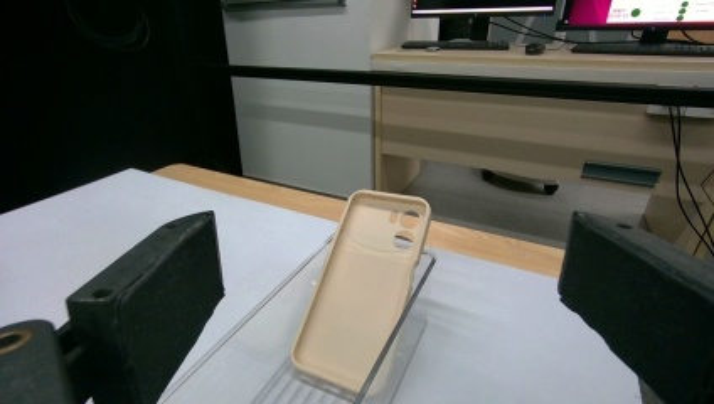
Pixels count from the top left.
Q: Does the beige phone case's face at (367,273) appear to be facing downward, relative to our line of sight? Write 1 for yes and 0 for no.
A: 0
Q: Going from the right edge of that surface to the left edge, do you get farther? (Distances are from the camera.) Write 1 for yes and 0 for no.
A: 1
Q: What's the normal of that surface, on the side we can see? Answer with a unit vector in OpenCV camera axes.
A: (-0.21, -0.53, -0.82)
